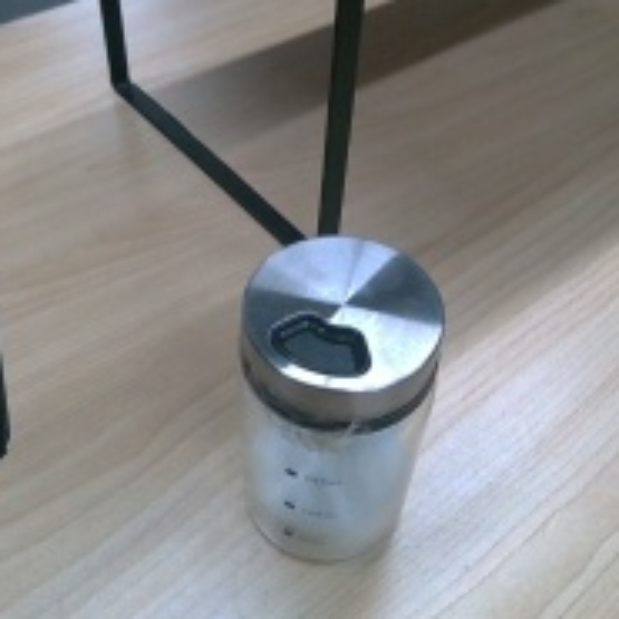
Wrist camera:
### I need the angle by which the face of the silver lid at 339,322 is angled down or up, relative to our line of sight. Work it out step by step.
Normal (right, down, forward): x=0.05, y=-0.60, z=-0.80
Result: 36 degrees up.

